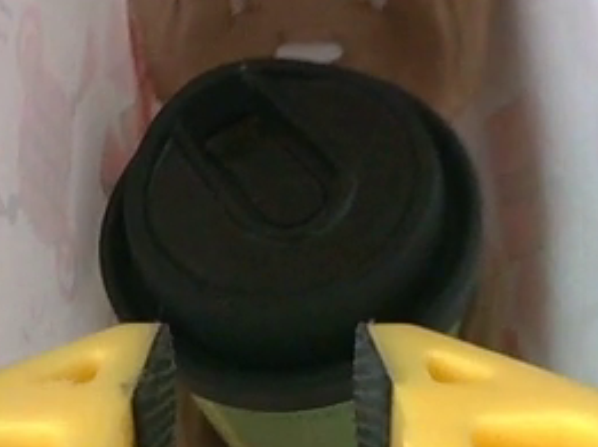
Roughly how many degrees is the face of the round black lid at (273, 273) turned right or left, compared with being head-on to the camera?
left by 4 degrees
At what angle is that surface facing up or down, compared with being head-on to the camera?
up by 16 degrees
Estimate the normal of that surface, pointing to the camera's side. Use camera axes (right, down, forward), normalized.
(-0.04, -0.33, -0.94)
